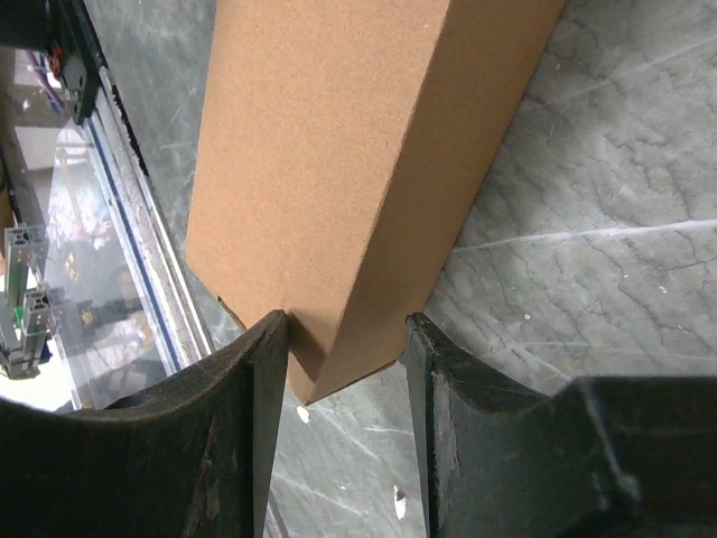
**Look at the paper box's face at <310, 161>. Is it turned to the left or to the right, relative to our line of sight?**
To the left.

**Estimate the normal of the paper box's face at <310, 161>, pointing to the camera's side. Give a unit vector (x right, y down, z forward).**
(-0.69, 0.17, -0.70)

